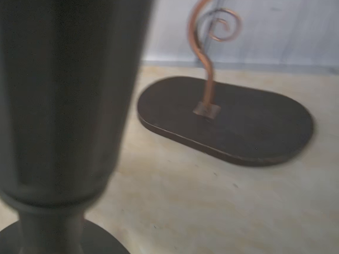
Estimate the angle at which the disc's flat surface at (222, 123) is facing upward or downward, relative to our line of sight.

Up by 40 degrees.

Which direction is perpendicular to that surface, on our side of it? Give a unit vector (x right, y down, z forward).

(-0.01, -0.63, -0.78)

